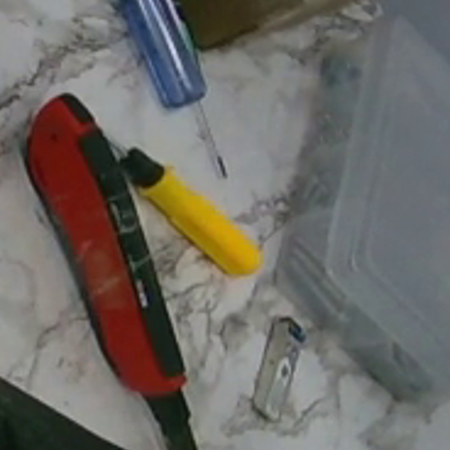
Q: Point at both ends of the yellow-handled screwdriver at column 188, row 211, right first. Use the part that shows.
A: column 255, row 271 and column 125, row 153
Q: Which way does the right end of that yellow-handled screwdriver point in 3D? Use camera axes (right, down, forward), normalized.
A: [0.56, 0.58, 0.59]
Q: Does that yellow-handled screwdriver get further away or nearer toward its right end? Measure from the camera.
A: further away
